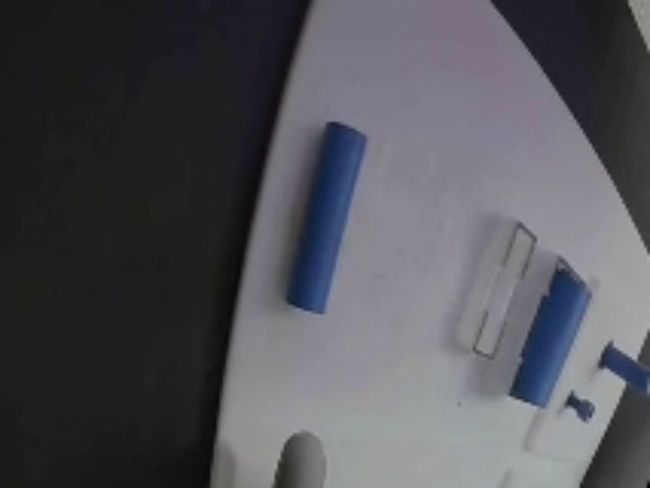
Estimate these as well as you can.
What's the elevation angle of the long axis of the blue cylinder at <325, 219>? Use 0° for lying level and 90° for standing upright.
1°

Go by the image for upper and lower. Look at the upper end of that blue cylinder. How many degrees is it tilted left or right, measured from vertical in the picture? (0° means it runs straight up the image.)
13° right

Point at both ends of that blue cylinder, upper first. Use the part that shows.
<349, 126> and <304, 310>

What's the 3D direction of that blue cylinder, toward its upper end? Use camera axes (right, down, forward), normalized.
[0.27, -0.96, -0.02]

